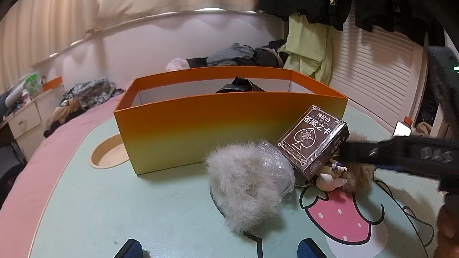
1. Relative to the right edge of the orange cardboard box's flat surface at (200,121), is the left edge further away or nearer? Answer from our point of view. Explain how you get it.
Normal (right, down, forward): (0.29, 0.50, -0.82)
Result: nearer
